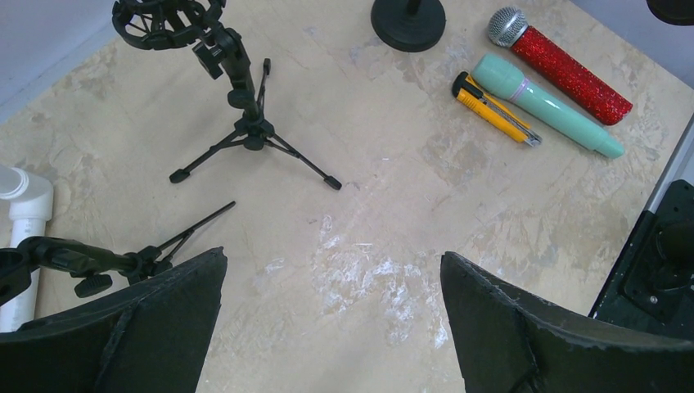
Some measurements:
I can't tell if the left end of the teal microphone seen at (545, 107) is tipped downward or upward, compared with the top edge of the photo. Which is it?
Up
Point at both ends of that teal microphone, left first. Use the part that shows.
(478, 62) and (620, 156)
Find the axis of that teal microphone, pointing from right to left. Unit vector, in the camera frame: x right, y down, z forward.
(-0.85, -0.52, -0.04)
